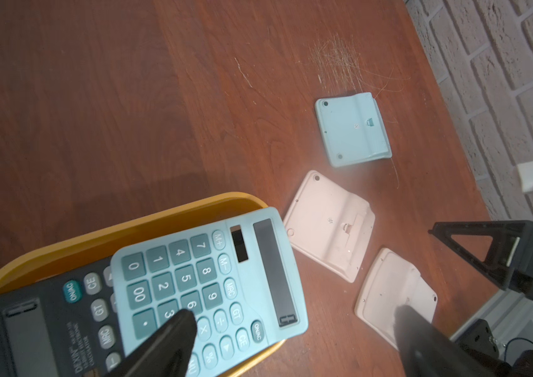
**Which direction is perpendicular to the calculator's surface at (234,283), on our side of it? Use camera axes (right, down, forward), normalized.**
(0.22, -0.23, -0.95)

